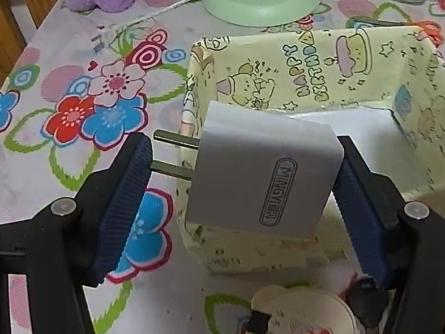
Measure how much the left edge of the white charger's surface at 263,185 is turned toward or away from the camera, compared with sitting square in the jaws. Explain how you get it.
Normal (right, down, forward): (-0.06, 0.47, -0.88)
Line between the fingertips: (1.00, 0.01, -0.03)
Result: Away by 2 degrees.

